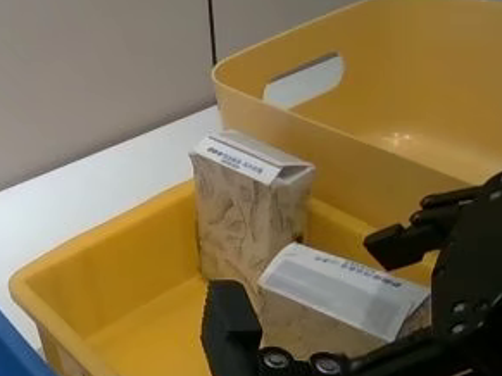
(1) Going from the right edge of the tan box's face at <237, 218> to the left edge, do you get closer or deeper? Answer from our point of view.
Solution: deeper
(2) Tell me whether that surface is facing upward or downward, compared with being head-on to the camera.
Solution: downward
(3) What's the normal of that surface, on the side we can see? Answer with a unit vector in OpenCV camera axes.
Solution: [-0.68, 0.41, -0.60]
